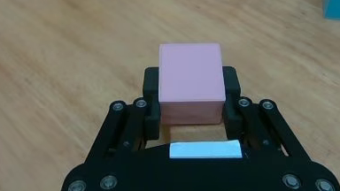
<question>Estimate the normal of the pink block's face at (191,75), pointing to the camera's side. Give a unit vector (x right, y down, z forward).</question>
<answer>[-0.01, -0.42, -0.91]</answer>
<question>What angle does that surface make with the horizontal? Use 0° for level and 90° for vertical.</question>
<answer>8 degrees.</answer>
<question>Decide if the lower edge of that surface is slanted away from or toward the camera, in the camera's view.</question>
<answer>Toward.</answer>
